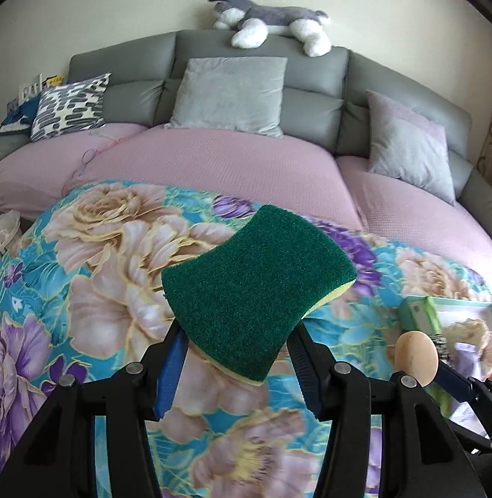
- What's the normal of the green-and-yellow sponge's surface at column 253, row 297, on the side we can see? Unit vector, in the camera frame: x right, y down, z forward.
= x=0.06, y=-0.58, z=-0.81
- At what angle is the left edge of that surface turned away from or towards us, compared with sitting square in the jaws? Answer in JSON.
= {"direction": "none", "degrees": 0}
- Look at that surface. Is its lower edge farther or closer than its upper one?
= closer
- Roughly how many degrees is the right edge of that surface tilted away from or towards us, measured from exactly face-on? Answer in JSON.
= {"direction": "away", "degrees": 5}
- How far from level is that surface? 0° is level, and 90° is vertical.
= 11 degrees
